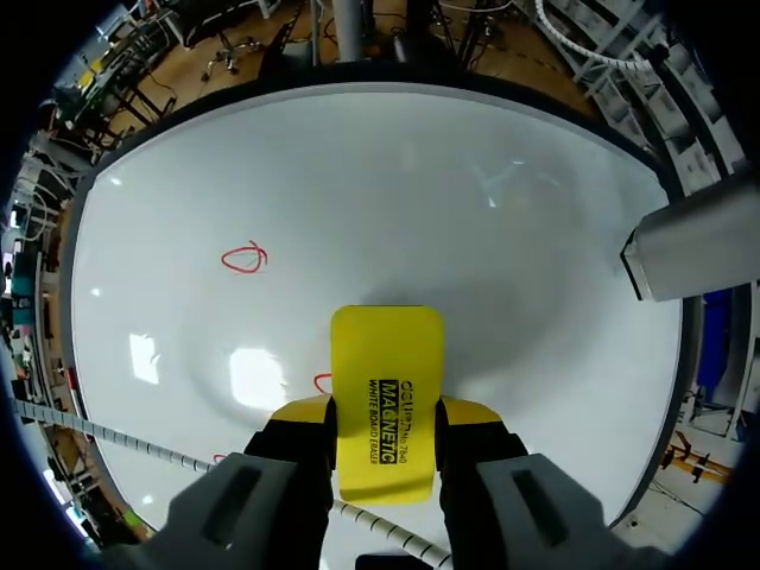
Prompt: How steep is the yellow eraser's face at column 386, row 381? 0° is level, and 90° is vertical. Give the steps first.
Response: Normal (right, down, forward): (-0.02, -0.24, -0.97)
Up: (0.00, -0.09, -1.00)
Result: 9 degrees

